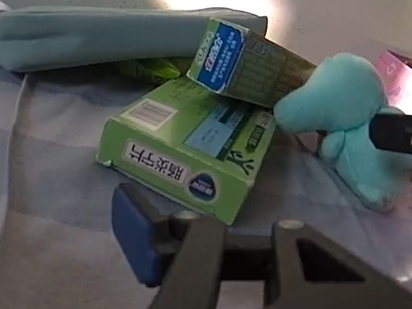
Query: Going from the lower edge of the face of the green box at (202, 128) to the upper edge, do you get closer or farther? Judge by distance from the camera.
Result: Farther
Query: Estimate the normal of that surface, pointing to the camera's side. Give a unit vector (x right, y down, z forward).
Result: [0.34, -0.84, -0.43]
